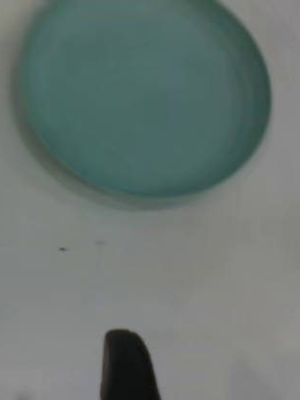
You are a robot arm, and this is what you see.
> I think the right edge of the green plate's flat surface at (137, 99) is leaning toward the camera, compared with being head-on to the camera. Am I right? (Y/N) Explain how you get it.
Normal (right, down, forward): [0.31, -0.34, -0.89]
Result: N
